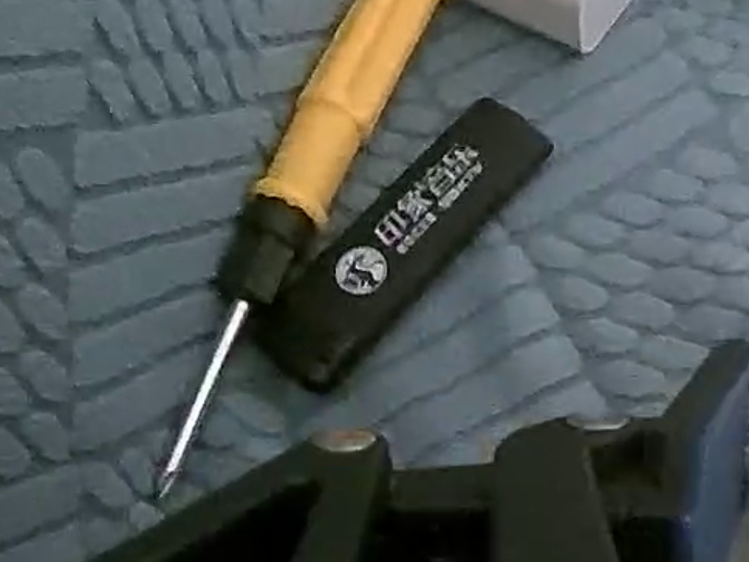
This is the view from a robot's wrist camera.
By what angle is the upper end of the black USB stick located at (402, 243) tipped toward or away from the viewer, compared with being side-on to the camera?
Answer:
away from the viewer by 17°
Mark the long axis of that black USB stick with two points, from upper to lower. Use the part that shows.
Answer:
(525, 116) and (282, 371)
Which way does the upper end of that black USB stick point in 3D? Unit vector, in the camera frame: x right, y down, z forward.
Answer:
(0.68, -0.69, 0.25)
